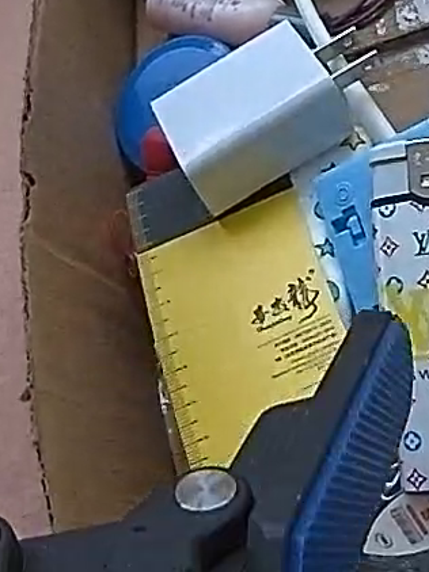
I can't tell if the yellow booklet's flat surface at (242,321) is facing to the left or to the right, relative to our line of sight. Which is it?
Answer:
to the left
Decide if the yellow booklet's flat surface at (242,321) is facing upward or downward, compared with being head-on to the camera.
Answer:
upward
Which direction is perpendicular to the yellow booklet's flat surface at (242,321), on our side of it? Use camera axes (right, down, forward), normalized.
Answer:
(-0.43, -0.43, -0.79)
